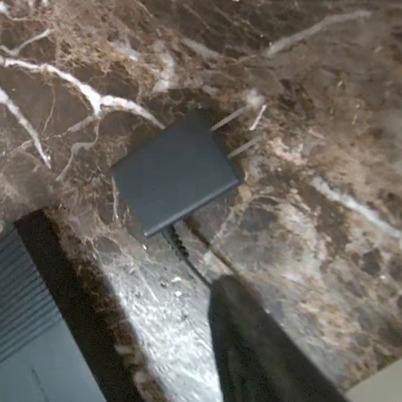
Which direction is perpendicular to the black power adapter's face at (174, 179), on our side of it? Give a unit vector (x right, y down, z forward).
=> (-0.19, 0.20, -0.96)
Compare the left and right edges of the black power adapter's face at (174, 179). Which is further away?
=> left
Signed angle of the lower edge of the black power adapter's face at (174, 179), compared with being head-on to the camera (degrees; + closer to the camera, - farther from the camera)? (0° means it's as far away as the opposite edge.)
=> -9
